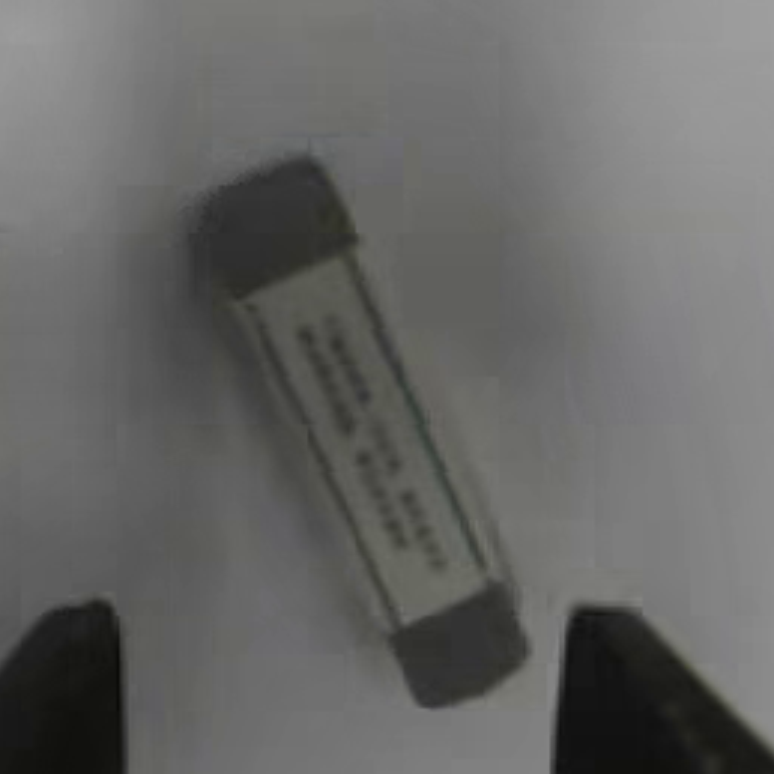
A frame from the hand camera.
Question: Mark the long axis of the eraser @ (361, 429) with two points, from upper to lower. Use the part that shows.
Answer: (244, 177) and (483, 691)

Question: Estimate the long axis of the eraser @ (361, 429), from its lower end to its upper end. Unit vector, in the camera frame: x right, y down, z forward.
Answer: [-0.38, -0.84, -0.39]

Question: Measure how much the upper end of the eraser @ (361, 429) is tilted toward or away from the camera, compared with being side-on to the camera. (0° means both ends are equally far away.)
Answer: 25 deg toward

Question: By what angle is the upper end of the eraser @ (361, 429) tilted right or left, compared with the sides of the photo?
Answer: 25 deg left

